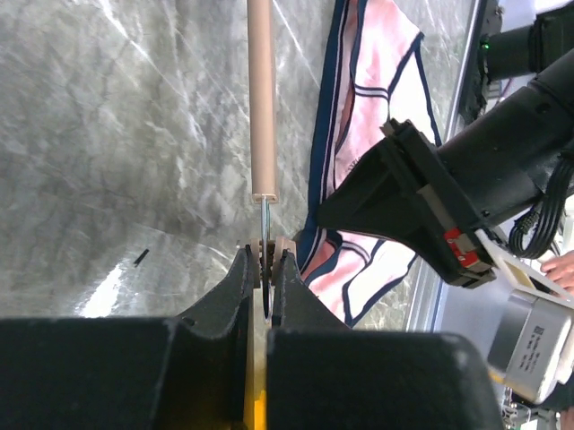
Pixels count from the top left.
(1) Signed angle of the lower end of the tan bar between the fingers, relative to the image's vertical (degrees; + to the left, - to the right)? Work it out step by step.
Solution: Ends: lower 264,202; upper 261,0
Result: -1
